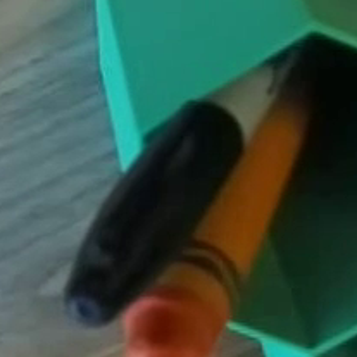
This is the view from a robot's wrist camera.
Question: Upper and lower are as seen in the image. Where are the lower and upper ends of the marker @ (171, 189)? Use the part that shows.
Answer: (74, 318) and (271, 56)

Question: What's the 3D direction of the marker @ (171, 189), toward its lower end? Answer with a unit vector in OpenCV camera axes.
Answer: [-0.39, 0.53, -0.75]

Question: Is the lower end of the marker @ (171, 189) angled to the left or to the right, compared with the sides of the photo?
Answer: To the left

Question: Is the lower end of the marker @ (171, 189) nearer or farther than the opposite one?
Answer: Nearer

